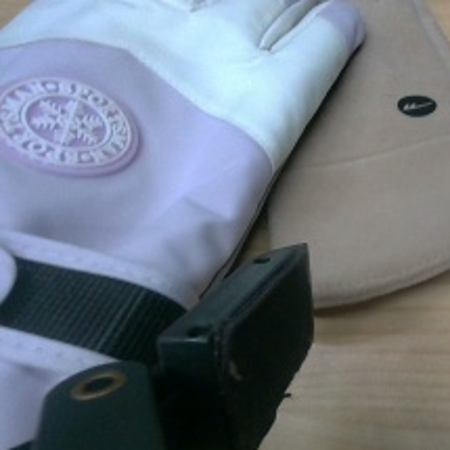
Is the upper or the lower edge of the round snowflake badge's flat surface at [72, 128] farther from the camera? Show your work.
Normal (right, down, forward): (0.18, -0.47, -0.86)
Result: the upper edge
